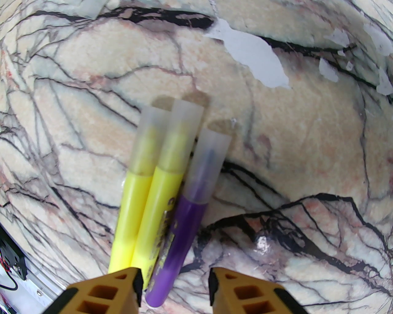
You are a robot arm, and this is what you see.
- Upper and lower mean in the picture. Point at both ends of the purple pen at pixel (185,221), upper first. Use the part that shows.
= (216,131) and (151,306)
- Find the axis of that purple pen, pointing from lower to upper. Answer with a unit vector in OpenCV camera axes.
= [0.31, -0.94, -0.15]
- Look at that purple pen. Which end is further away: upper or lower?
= lower
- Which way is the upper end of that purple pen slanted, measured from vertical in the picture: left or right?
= right
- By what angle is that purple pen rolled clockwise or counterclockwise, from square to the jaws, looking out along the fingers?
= clockwise by 18°
